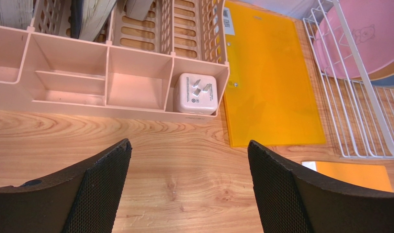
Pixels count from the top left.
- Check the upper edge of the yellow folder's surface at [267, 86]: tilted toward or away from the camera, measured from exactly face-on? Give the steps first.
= Normal (right, down, forward): [0.42, -0.29, -0.86]
Result: Away from the camera.
